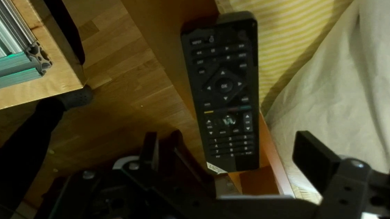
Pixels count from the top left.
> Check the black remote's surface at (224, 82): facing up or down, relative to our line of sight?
down
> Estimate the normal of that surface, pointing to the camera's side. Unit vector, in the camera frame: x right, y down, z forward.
x=-0.01, y=0.63, z=-0.77
